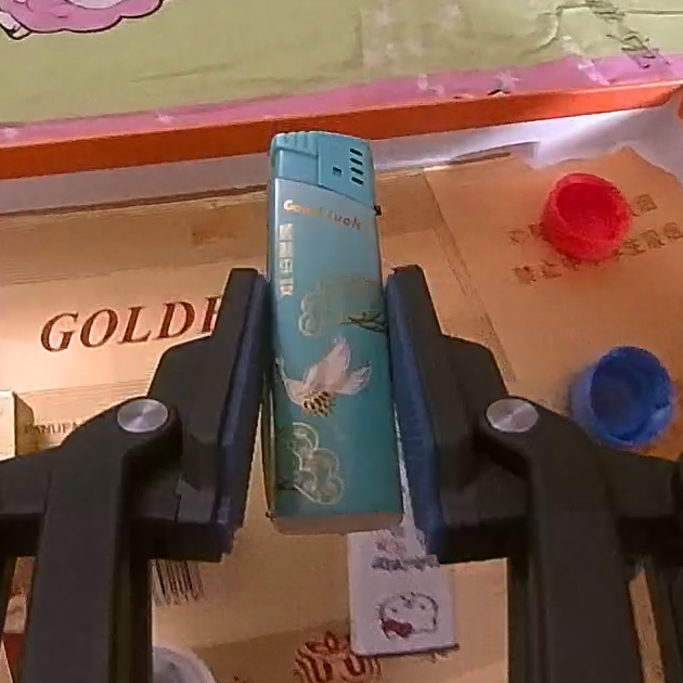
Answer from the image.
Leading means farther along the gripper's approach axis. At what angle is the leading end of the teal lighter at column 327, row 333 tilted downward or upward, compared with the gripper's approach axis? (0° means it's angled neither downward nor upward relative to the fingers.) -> 30 degrees upward.
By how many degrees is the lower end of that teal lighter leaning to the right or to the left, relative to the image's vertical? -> 1 degree to the right.
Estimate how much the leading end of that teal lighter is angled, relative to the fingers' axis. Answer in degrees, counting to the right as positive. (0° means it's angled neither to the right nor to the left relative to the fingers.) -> -1
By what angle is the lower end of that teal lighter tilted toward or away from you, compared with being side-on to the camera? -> 28 degrees toward me.
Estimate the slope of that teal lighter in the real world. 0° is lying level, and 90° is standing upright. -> 2 degrees.
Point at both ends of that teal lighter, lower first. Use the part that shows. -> column 330, row 533 and column 324, row 130
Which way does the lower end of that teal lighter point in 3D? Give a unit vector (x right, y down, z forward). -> (0.03, 0.91, -0.42)
